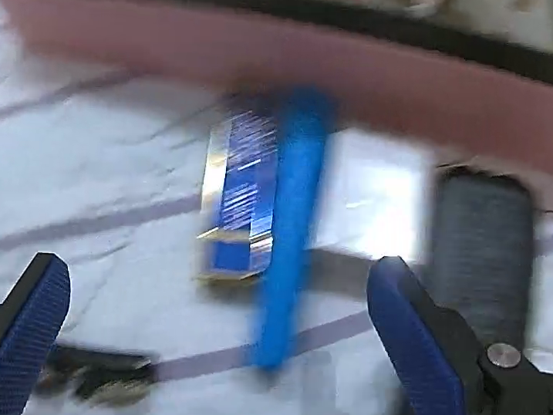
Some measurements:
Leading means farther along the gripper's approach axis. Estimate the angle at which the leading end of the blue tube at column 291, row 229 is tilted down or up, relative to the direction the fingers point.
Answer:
Up by 43 degrees.
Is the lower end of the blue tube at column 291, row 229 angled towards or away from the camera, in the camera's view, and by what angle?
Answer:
Towards by 25 degrees.
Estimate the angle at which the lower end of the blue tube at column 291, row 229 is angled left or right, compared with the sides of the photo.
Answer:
Left by 8 degrees.
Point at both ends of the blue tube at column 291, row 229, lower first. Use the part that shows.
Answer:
column 269, row 370 and column 308, row 88
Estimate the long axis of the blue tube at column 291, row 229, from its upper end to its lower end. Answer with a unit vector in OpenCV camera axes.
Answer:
x=-0.13, y=0.90, z=-0.42
